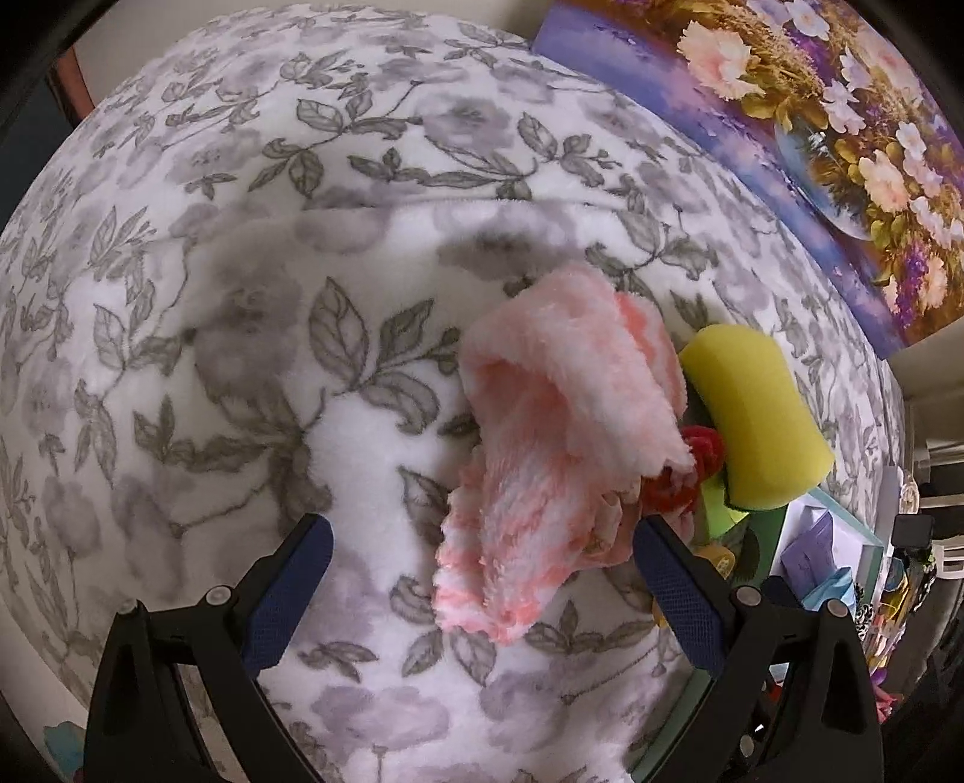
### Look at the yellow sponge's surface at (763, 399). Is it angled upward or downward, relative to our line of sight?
up

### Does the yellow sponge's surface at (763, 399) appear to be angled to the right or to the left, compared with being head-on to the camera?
right

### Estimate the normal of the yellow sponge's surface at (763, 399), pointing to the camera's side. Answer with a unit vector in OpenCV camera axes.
x=0.10, y=-0.55, z=-0.83

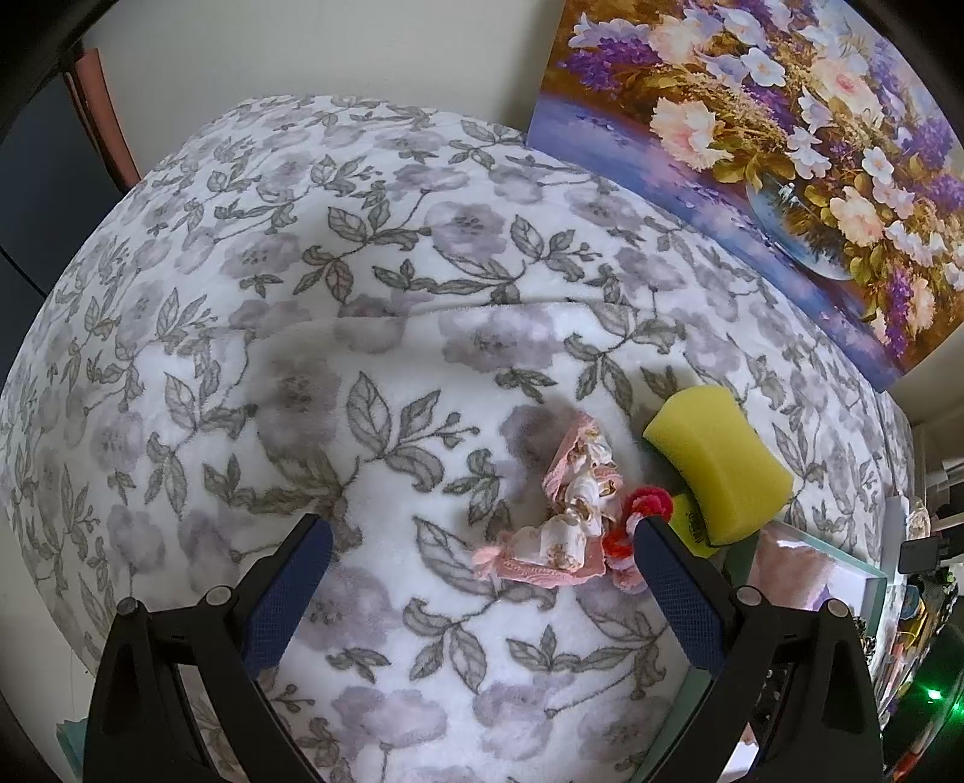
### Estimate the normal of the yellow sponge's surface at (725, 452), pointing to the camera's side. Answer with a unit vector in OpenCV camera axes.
x=0.02, y=-0.69, z=-0.72

